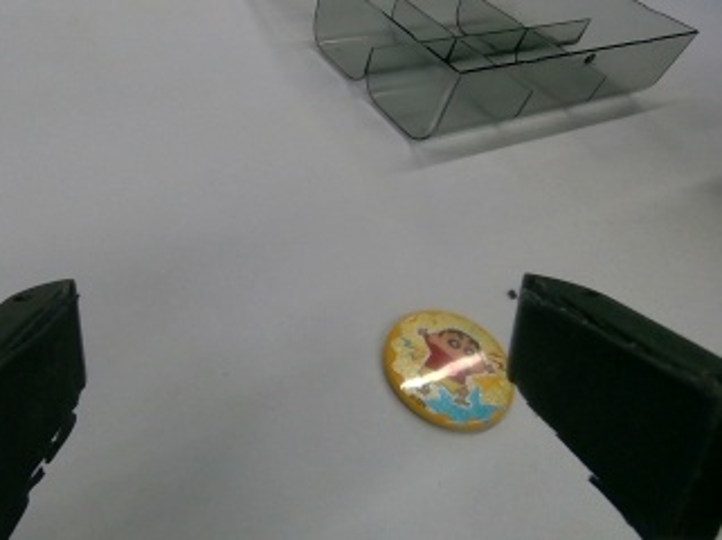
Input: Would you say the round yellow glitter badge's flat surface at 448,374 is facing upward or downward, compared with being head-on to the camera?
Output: up
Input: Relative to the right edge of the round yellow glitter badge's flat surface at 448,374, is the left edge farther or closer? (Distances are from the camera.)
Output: closer
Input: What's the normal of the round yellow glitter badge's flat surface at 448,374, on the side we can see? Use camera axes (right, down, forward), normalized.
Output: [0.26, -0.57, -0.78]
